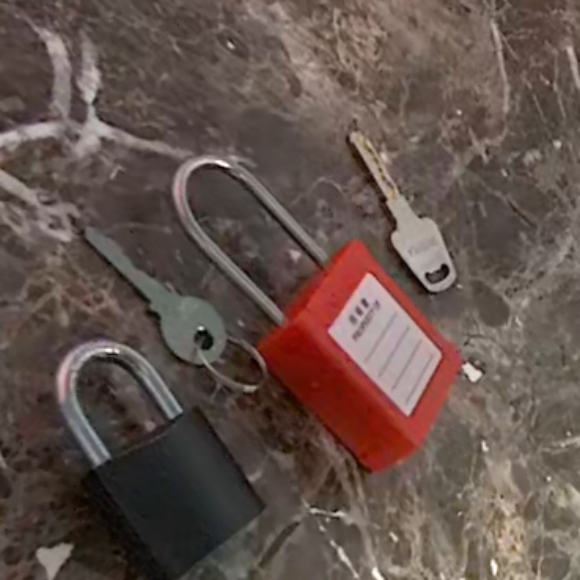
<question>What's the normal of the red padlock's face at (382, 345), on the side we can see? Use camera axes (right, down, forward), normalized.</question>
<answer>[0.57, -0.43, -0.70]</answer>
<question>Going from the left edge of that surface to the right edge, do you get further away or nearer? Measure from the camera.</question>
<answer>Further away.</answer>
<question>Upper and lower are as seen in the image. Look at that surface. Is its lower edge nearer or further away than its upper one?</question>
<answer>Nearer.</answer>
